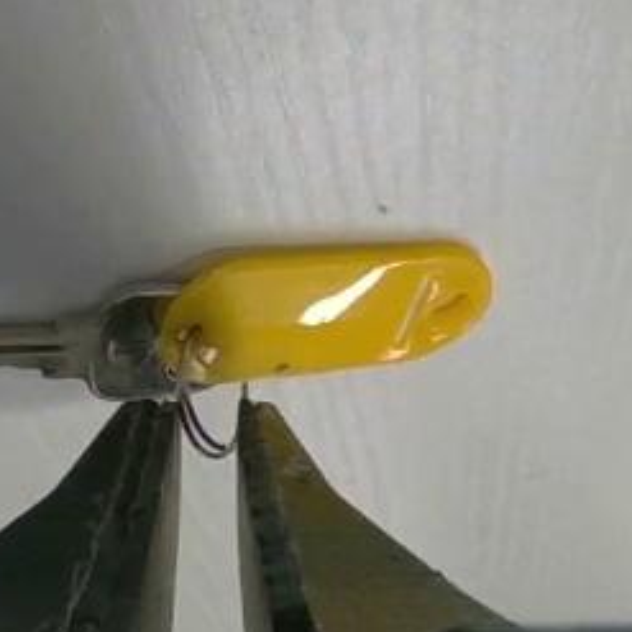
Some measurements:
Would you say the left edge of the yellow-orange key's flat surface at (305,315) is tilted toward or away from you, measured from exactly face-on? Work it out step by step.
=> Normal (right, down, forward): x=0.30, y=0.64, z=-0.70
Result: Toward me.
